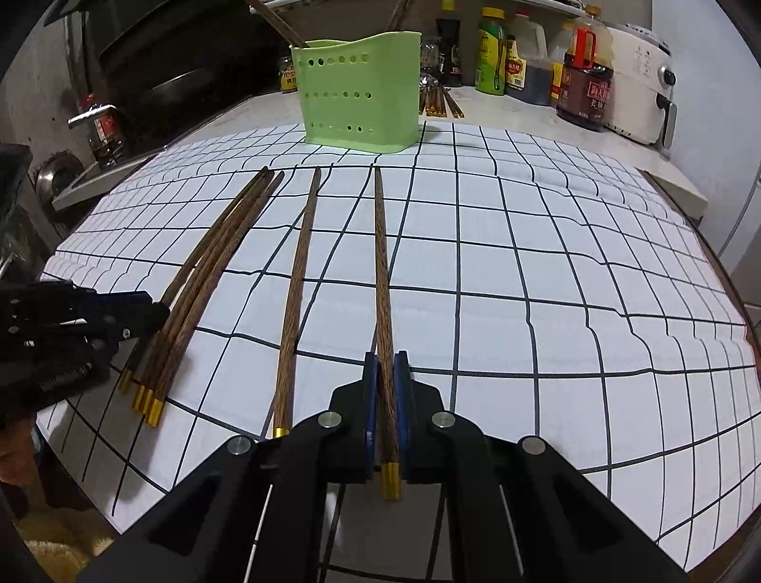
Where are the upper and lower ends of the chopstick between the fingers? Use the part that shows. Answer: [378, 165] and [390, 500]
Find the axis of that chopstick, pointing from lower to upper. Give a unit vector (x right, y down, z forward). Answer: x=-0.02, y=-0.75, z=0.66
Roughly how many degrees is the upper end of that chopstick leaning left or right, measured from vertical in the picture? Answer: Left by 2 degrees.
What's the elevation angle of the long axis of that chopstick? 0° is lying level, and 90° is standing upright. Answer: 0 degrees.
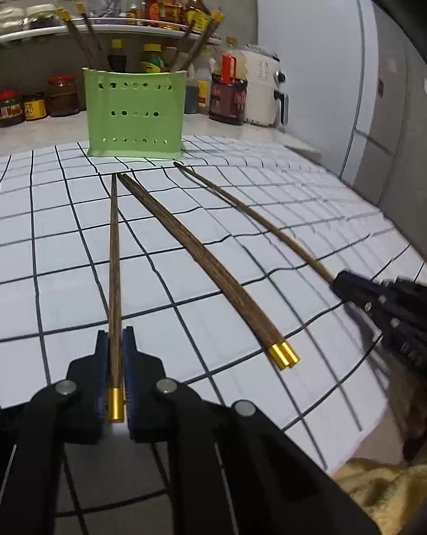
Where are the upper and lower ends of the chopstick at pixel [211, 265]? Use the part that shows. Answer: [118, 173] and [291, 367]
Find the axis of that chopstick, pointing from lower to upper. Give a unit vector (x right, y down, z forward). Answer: x=-0.58, y=-0.63, z=0.51
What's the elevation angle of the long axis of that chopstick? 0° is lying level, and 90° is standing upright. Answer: 1 degree.
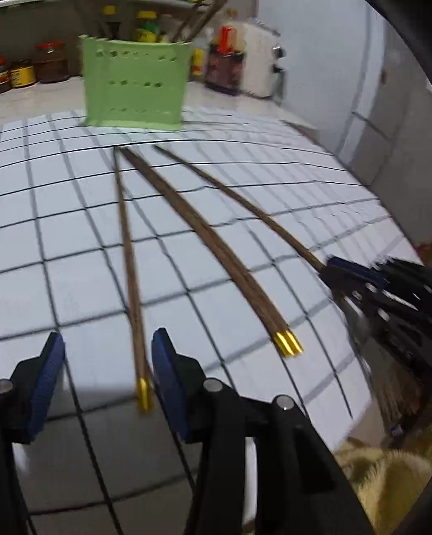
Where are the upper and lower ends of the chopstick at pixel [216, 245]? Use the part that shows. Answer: [121, 146] and [294, 357]
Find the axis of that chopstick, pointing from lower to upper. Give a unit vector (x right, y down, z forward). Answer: x=-0.57, y=-0.73, z=0.38
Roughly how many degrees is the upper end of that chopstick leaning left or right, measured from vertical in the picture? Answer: Left by 40 degrees.
